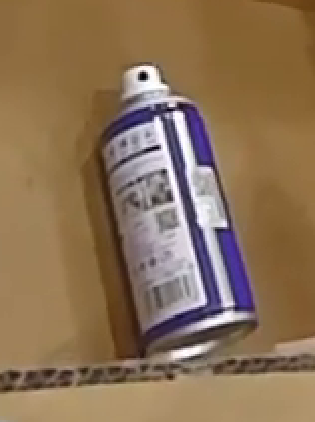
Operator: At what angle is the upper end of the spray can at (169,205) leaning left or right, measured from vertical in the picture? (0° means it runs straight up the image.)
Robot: 14 degrees left
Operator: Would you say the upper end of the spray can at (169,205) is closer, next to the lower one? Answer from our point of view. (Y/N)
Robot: N
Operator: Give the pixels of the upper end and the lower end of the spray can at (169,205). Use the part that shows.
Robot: (136,67) and (206,353)
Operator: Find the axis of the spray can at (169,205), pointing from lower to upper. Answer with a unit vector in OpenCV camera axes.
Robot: x=-0.23, y=-0.92, z=0.31
